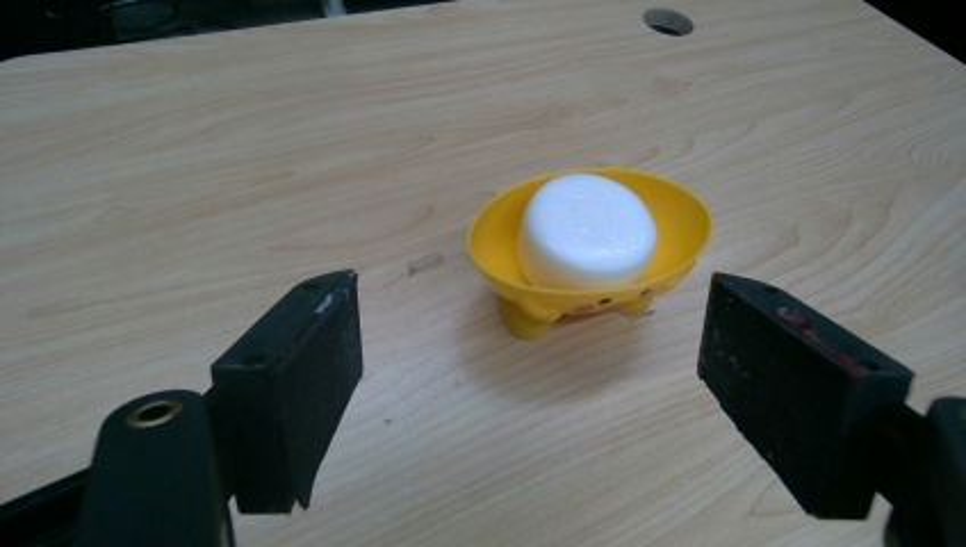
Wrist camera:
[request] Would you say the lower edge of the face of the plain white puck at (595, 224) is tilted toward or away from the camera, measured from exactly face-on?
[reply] Toward
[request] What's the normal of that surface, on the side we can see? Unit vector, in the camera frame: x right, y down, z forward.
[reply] x=0.06, y=-0.54, z=-0.84
